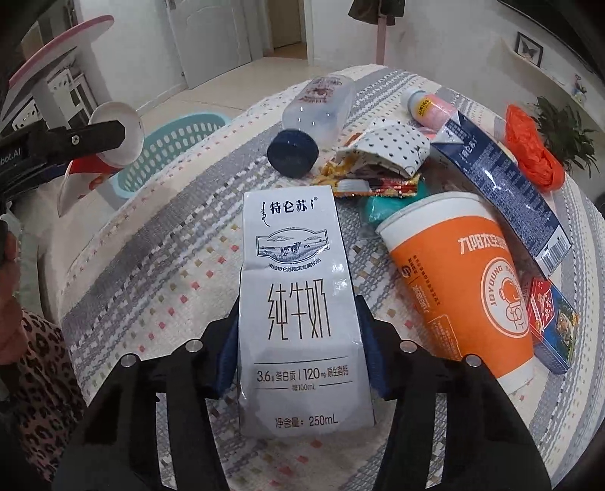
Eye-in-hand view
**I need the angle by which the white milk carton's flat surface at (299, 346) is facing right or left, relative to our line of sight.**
Left by 2 degrees.

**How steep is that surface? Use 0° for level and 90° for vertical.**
4 degrees.

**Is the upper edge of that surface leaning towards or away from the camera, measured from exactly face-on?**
Away.

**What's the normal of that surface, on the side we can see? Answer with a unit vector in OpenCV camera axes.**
[-0.02, -0.56, -0.83]

